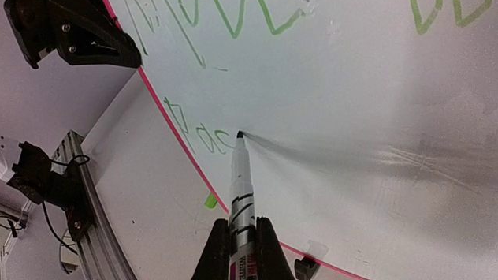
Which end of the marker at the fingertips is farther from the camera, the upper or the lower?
Upper
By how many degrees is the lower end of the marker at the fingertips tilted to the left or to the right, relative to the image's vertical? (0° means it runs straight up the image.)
1° right
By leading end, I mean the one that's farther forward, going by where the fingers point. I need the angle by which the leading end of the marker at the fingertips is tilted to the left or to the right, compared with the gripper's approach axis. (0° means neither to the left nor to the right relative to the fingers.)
1° left
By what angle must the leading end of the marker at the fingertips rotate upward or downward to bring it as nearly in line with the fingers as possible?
0°
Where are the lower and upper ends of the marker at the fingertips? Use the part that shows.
[243, 279] and [240, 131]
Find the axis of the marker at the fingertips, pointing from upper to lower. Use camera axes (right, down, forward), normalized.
(0.04, 0.60, -0.80)
